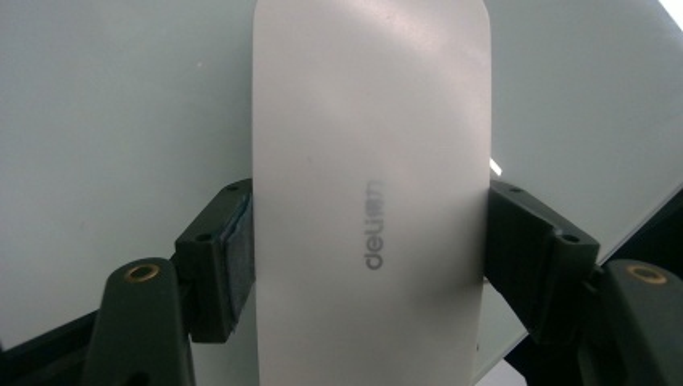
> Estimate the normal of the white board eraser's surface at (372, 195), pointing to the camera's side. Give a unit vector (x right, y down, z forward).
x=0.04, y=0.09, z=-0.99
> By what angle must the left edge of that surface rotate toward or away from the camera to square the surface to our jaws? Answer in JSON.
{"turn": "away", "degrees": 2}
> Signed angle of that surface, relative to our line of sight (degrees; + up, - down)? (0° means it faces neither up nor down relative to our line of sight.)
-6
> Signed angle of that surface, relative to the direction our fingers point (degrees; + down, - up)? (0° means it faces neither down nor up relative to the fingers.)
-13
